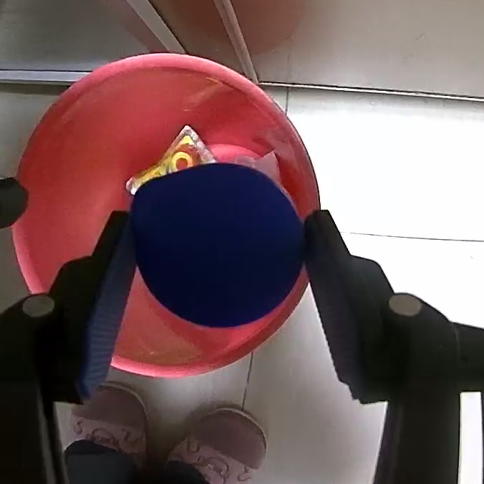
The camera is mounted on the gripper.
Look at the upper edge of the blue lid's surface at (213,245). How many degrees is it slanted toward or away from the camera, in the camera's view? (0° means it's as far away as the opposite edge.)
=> Toward the camera by 9 degrees.
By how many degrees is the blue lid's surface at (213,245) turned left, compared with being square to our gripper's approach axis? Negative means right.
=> 2
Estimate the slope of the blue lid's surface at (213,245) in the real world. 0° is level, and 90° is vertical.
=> 7 degrees.
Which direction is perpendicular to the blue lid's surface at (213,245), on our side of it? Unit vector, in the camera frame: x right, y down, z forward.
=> [0.01, 0.14, -0.99]
